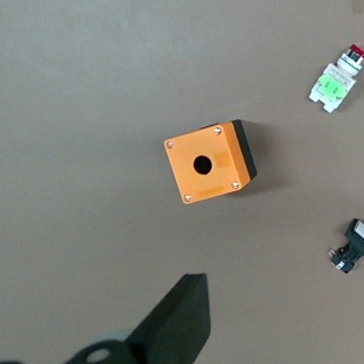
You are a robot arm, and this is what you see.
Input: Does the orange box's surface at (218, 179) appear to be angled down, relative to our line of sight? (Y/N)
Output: Y
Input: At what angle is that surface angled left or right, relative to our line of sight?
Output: left by 20 deg
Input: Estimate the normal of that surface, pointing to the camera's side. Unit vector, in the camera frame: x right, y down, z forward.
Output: [-0.39, 0.27, -0.88]
